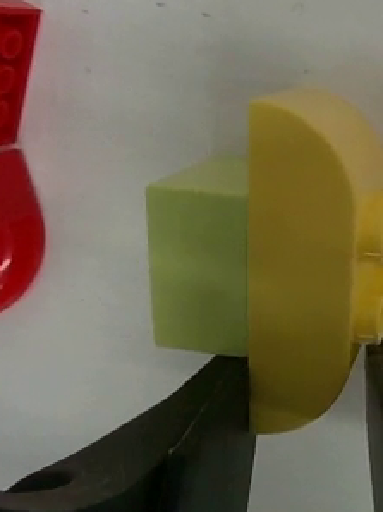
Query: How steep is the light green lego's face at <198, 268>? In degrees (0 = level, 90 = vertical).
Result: 1 degree
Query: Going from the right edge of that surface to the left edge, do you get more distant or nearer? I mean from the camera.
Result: more distant
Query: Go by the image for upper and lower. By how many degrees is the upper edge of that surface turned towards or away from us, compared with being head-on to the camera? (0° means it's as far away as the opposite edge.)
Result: 21 degrees towards
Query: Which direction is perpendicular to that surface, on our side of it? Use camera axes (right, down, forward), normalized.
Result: (-0.39, 0.31, -0.87)
